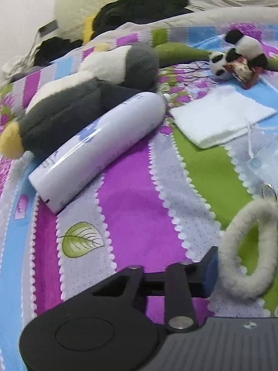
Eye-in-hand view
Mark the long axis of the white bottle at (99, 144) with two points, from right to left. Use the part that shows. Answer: (164, 97) and (42, 199)
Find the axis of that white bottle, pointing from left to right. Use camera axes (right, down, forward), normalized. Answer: [0.68, -0.65, 0.32]
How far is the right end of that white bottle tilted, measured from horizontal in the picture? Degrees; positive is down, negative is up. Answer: -40
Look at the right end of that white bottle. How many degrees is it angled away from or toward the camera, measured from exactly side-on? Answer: Away by 19°
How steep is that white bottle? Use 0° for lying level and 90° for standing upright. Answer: 1°
